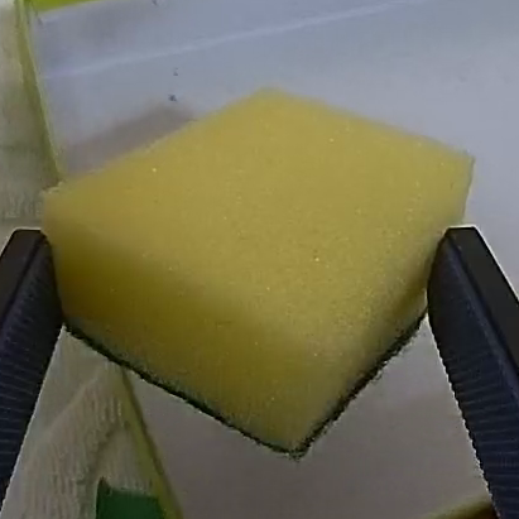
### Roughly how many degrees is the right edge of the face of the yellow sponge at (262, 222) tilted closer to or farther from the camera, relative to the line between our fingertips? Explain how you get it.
Normal (right, down, forward): x=0.09, y=-0.74, z=-0.67
Line between the fingertips: x=1.00, y=0.00, z=0.04
Result: farther from the camera by 4 deg

